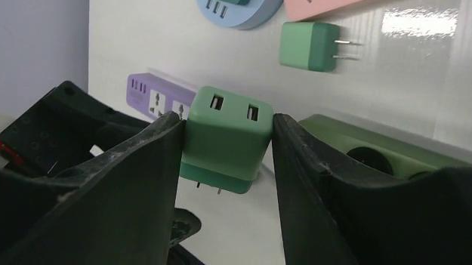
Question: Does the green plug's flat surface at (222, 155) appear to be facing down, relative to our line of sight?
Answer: yes

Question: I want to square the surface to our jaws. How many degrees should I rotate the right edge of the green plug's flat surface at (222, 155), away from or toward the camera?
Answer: turn it away from the camera by 5 deg

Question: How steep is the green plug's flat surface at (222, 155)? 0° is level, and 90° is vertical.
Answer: 43 deg

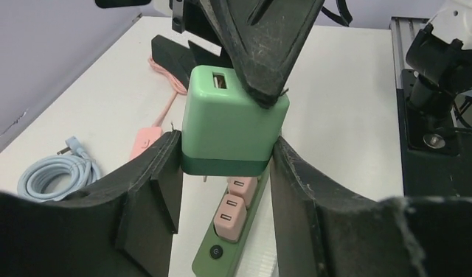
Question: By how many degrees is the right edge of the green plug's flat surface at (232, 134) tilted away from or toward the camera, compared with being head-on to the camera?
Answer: away by 6 deg

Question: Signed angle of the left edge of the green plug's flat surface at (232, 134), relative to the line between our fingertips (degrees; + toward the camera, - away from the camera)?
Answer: 7

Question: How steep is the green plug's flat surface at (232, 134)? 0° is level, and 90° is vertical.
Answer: 79 deg

